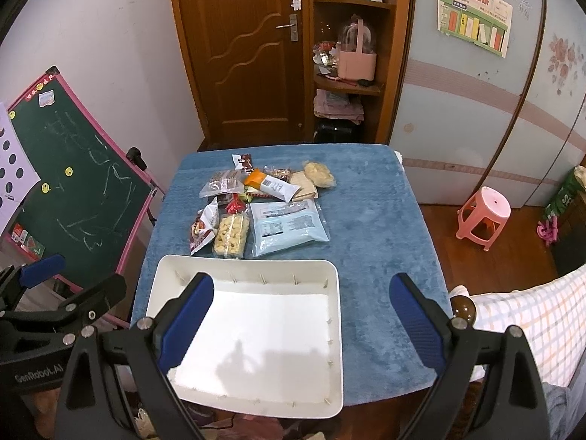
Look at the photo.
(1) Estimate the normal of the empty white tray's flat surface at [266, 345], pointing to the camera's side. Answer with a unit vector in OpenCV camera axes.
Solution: (-0.06, -0.58, -0.81)
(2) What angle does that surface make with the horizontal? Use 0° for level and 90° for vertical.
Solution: 0 degrees
